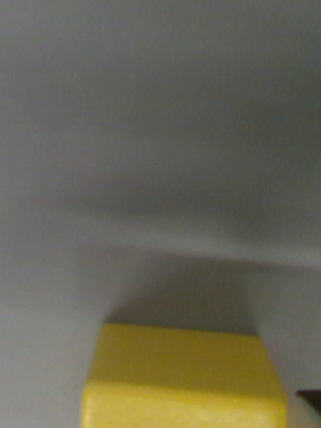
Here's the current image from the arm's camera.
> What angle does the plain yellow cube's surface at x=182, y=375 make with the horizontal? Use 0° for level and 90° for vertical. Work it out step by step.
Normal (right, down, forward): [0.06, -0.99, -0.15]
Up: [0.02, 0.13, -0.99]
Result: 89°
